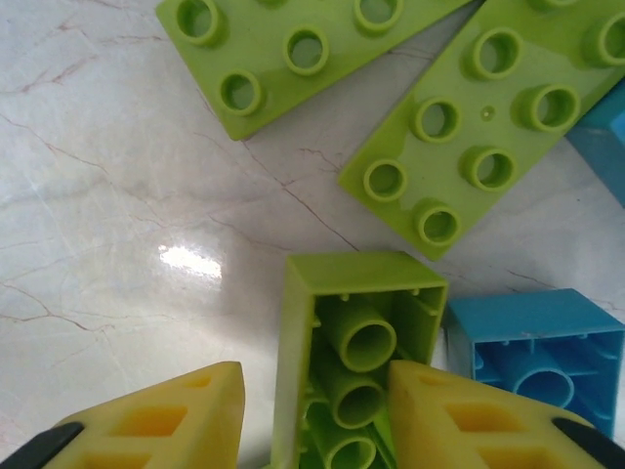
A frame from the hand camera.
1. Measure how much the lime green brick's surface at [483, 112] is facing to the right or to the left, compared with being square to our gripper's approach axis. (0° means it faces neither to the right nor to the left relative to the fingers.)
Left by 4 degrees.
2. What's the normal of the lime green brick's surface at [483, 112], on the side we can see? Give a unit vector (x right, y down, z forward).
(-0.06, 0.30, -0.95)
